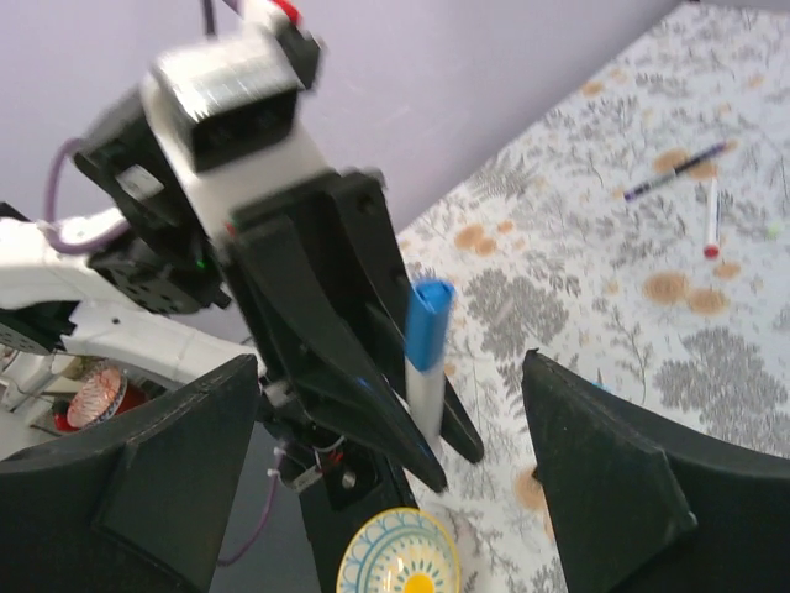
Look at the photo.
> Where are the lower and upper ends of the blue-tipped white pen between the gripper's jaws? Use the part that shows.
[424, 448] and [428, 279]
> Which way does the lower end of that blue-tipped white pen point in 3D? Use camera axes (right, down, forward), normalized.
x=0.03, y=0.67, z=0.74
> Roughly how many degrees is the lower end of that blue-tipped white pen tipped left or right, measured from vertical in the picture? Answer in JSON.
{"direction": "left", "degrees": 2}
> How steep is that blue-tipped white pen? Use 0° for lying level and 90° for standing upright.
59°
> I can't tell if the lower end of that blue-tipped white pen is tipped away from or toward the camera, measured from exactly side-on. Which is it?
away
